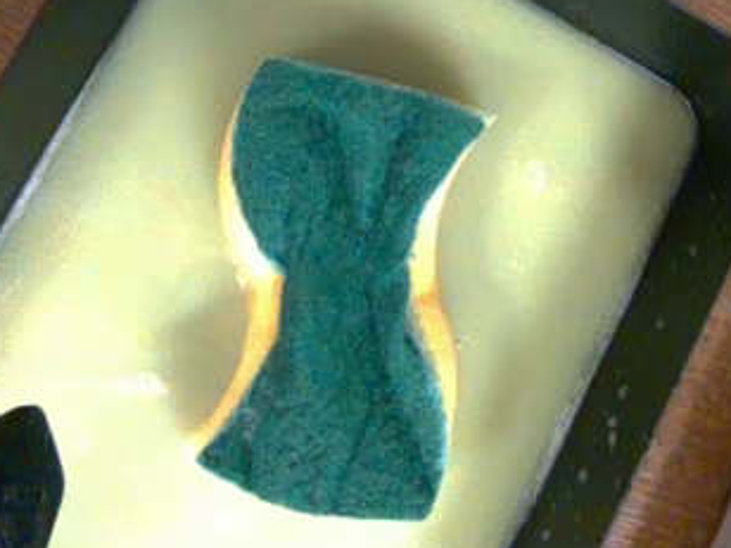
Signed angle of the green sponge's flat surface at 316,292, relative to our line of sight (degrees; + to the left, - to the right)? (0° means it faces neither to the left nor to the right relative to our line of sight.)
-6
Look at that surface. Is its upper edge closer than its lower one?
Yes
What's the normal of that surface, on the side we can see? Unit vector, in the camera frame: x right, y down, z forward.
(0.16, 0.12, -0.98)
